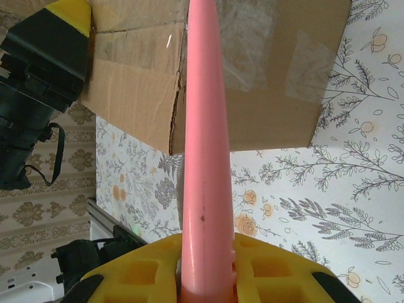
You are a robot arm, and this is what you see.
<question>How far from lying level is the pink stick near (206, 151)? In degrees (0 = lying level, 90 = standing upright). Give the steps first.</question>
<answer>Ends: lower (208, 302); upper (204, 0)
Axis, upper to lower (right, down, forward): x=0.01, y=0.95, z=-0.32
Up: x=-0.75, y=0.04, z=-0.66
Result: 14°.</answer>
